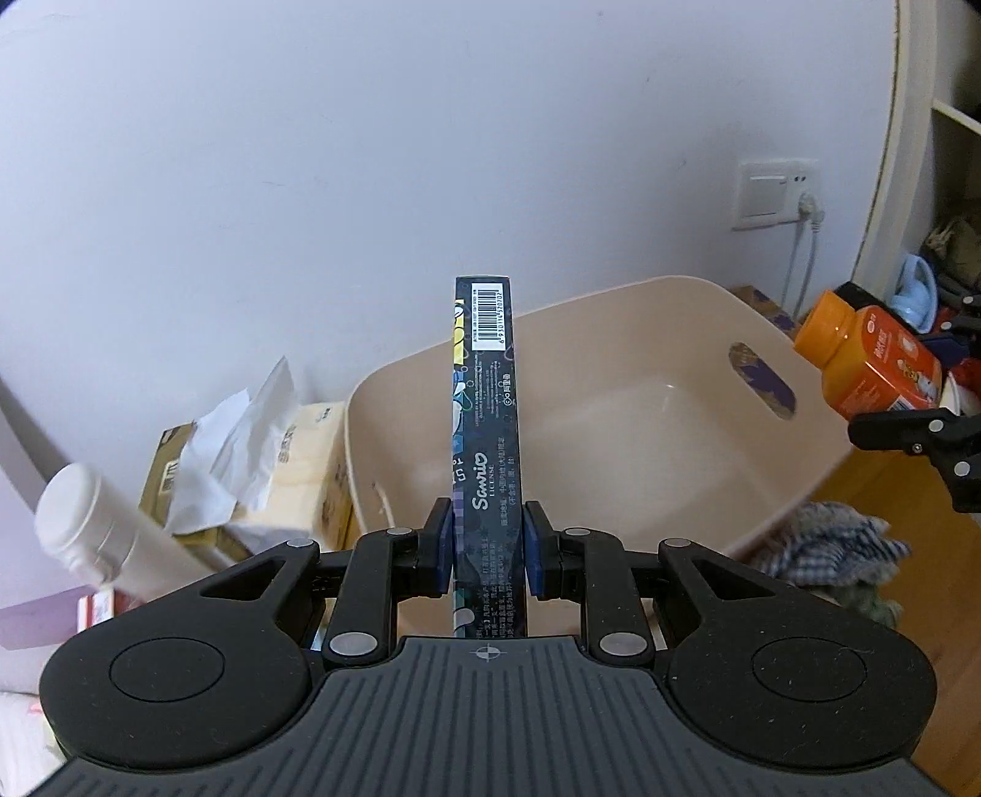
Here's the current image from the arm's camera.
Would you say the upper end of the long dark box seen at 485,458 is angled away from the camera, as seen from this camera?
Yes
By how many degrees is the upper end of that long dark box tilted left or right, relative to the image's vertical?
1 degree left
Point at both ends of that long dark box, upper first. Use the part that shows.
481,276 and 489,639
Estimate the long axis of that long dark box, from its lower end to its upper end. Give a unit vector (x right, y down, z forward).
(-0.02, -0.93, 0.37)
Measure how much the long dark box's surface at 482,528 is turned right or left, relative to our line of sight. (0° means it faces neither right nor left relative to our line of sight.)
3 degrees right
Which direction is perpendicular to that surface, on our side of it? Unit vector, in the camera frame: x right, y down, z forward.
(0.07, -0.40, -0.92)
